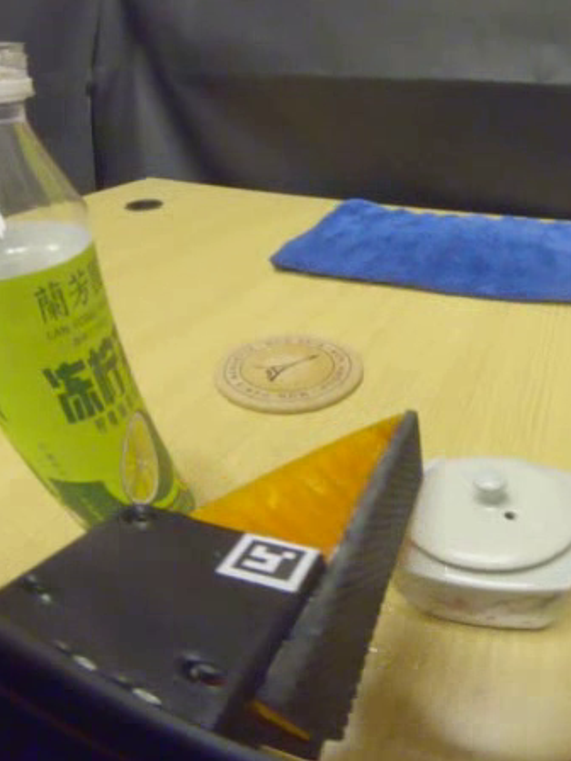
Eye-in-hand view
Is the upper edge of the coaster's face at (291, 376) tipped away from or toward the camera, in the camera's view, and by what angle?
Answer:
away from the camera by 56 degrees
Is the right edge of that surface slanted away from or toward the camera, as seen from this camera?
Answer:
toward the camera
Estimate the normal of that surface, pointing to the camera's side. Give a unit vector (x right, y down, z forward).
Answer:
(-0.13, -0.82, -0.56)
